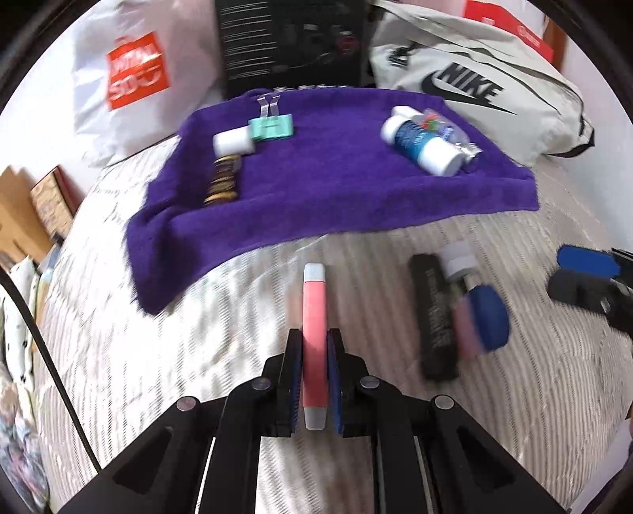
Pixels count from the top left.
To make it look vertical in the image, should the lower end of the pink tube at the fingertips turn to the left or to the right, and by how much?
turn it left by 1°

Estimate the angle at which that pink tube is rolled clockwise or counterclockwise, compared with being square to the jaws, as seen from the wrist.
CCW by 1°

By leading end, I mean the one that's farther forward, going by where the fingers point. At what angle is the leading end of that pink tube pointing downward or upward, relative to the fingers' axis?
up by 47°

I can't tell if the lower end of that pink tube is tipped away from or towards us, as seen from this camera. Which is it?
towards

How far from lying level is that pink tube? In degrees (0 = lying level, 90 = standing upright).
2°

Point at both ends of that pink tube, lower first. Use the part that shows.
(315, 430) and (313, 263)

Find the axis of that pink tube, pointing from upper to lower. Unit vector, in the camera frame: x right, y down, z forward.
x=0.01, y=0.85, z=-0.53

